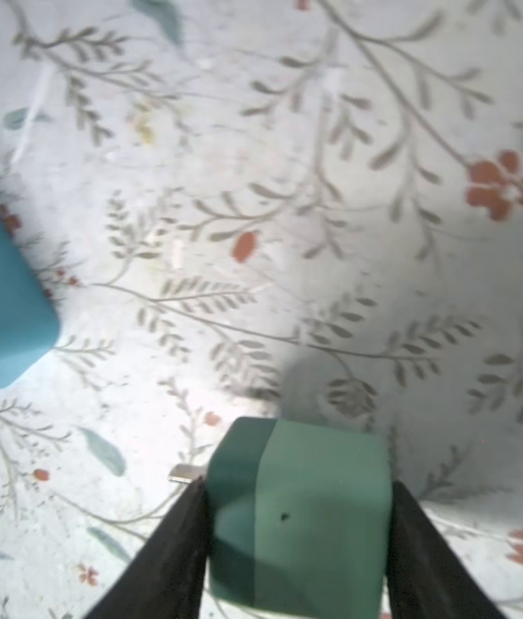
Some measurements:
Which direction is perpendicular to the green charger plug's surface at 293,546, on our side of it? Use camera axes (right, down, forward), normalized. (-0.25, 0.17, -0.95)
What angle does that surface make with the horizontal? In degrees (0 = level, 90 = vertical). 5°
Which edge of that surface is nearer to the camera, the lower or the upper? the upper edge
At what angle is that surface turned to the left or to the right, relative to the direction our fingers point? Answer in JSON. {"direction": "left", "degrees": 9}
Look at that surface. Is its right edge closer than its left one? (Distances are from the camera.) yes
